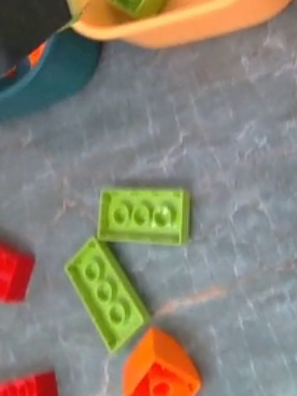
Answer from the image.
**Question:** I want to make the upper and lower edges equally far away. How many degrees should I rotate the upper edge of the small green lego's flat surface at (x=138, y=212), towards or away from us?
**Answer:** Turn it towards us by 4°

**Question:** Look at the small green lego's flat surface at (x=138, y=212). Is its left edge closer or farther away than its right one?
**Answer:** Farther away

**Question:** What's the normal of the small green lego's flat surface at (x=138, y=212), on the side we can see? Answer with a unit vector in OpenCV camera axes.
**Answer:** [-0.56, -0.07, -0.82]

